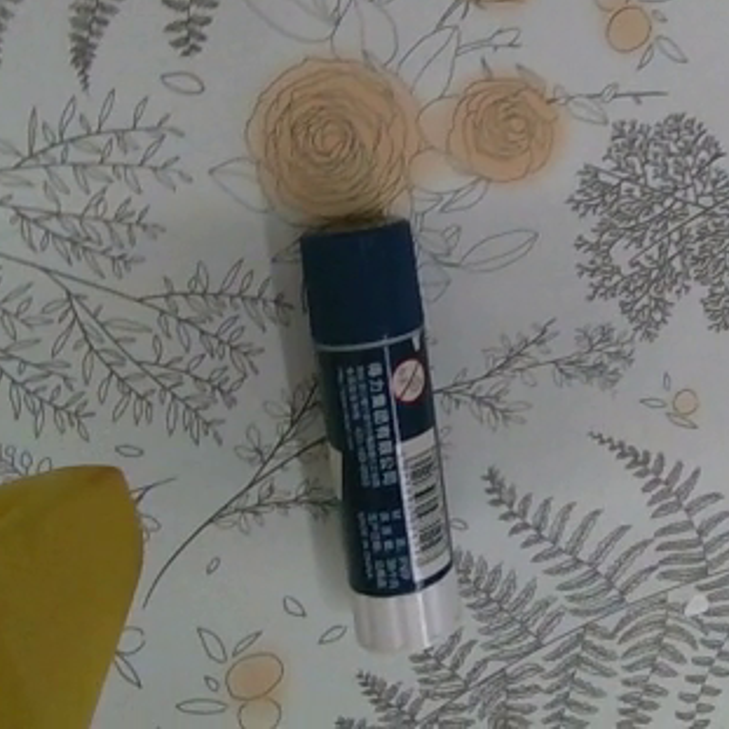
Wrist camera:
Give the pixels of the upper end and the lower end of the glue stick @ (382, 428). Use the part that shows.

(352, 225) and (415, 651)

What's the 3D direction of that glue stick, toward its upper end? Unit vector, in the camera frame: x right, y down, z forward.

x=-0.16, y=-0.95, z=-0.25

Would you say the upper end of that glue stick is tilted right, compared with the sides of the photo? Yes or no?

no

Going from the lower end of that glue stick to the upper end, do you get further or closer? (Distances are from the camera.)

closer

